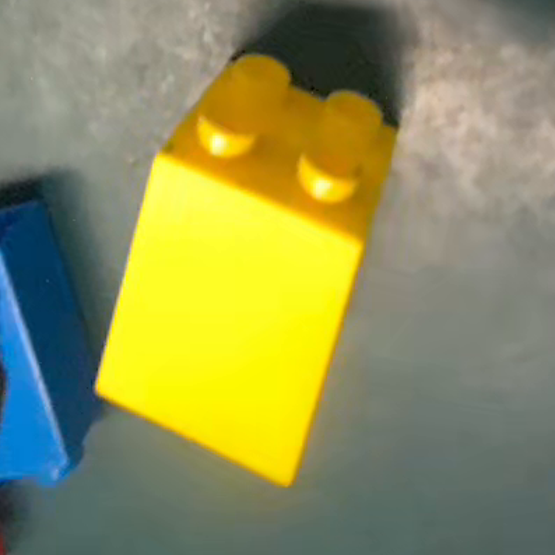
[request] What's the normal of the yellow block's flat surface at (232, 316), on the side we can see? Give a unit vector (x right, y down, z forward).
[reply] (-0.25, 0.53, -0.81)
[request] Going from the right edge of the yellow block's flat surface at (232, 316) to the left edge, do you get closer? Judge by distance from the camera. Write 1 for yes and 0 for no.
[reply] 0
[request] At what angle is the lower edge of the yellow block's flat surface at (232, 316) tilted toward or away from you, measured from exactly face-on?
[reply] away from me by 35°
